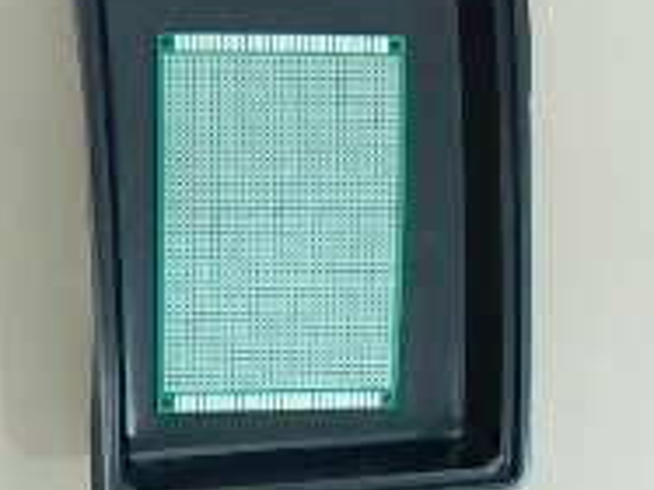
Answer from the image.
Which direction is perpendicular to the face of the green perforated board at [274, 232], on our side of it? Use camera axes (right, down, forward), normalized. [0.25, 0.12, -0.96]
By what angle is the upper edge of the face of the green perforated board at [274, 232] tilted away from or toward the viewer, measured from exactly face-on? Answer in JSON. {"direction": "toward", "degrees": 6}
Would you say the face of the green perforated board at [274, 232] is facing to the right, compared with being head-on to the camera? Yep
